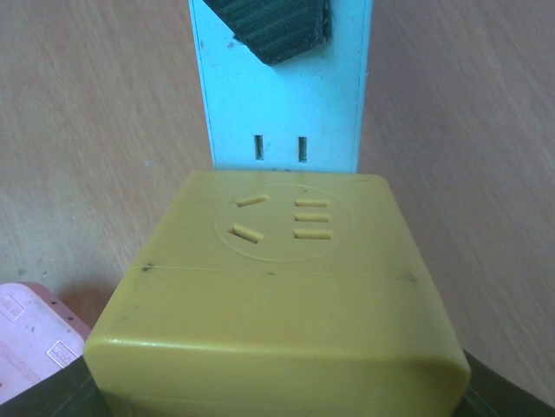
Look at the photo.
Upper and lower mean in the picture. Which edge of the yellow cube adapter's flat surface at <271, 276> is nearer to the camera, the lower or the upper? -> Lower.
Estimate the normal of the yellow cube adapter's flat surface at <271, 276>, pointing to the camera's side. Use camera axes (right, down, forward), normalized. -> [0.02, -0.85, -0.52]
